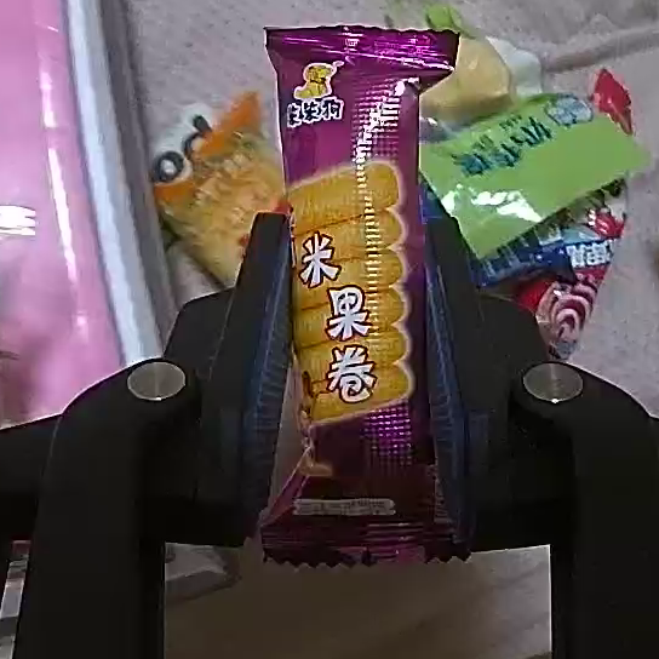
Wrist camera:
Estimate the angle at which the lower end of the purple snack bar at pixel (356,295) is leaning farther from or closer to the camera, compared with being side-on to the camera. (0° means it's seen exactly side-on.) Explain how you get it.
Ends: lower (368,561); upper (347,25)
Axis, upper to lower (right, down, forward): x=0.03, y=1.00, z=-0.05
Result: 6° closer.

